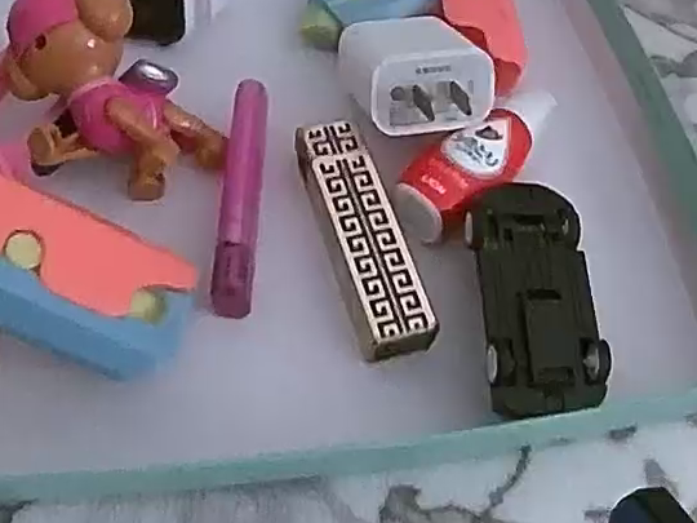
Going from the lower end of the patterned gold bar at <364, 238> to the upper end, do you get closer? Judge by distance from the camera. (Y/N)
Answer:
N
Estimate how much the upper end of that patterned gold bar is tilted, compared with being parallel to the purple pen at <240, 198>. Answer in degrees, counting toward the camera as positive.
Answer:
5
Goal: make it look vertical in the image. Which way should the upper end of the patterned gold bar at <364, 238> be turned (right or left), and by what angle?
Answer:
turn it 21 degrees right
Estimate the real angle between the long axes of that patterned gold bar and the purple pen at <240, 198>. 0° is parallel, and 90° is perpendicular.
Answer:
19 degrees
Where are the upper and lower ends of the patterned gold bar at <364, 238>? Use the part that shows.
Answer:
<318, 119> and <409, 356>
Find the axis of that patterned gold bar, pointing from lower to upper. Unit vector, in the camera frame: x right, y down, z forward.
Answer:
(-0.31, -0.84, 0.44)
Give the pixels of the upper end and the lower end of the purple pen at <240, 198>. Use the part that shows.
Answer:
<252, 79> and <228, 318>
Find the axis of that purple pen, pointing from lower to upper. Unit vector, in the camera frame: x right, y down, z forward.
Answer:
(0.01, -0.85, 0.52)
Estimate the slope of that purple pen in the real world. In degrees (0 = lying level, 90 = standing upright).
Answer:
1 degree
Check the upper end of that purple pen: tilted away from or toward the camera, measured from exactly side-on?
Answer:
away from the camera
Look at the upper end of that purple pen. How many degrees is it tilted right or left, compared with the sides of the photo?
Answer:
6 degrees right
